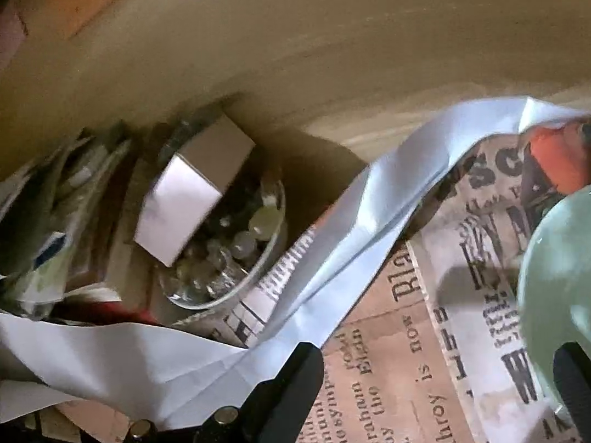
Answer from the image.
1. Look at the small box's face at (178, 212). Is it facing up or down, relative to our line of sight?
down
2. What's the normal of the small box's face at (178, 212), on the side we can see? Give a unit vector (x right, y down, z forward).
x=-0.02, y=0.62, z=-0.79
